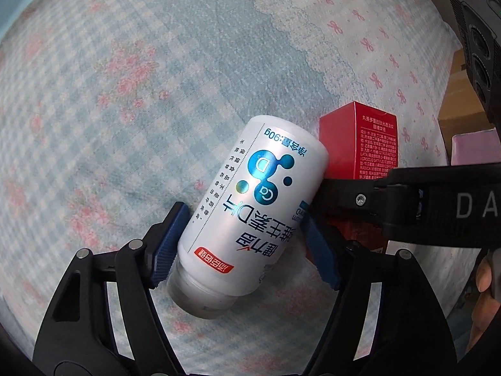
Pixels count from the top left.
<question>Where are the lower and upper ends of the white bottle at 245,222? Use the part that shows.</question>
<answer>189,314 and 296,124</answer>
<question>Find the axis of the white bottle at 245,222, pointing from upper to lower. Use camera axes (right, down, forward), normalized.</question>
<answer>x=-0.47, y=0.88, z=0.05</answer>
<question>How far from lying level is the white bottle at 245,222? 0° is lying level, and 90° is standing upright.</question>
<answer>3°</answer>
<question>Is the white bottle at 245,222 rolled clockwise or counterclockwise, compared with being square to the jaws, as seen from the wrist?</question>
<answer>CW</answer>
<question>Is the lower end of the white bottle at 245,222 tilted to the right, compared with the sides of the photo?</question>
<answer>No</answer>
